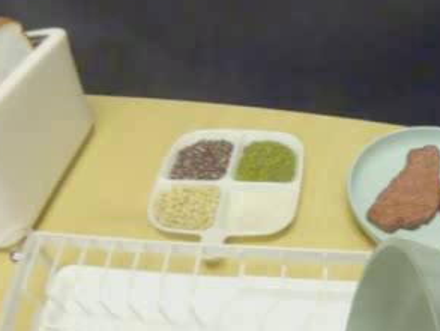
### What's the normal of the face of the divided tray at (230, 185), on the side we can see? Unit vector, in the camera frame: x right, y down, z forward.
x=-0.14, y=-0.76, z=-0.63

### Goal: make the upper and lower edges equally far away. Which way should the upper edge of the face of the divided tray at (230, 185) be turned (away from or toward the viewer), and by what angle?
Turn it 48 degrees toward the viewer

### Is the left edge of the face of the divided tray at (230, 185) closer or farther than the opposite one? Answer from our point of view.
Farther

